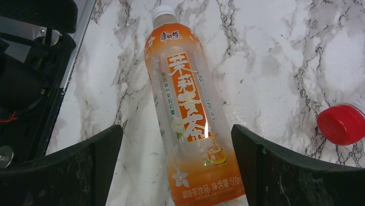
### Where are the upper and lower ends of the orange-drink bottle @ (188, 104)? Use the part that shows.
(160, 6) and (216, 204)

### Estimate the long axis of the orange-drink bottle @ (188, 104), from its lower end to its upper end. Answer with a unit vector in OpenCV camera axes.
x=-0.24, y=-0.89, z=0.39

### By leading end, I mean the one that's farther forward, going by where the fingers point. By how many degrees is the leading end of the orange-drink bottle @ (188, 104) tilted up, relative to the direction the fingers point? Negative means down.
17

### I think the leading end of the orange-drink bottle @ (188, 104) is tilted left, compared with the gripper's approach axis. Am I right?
yes

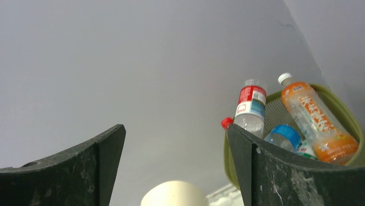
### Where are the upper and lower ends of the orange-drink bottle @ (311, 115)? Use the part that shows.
(283, 73) and (345, 164)

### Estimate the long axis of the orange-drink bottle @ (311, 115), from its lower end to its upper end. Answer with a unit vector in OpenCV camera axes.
x=-0.11, y=-0.76, z=0.64

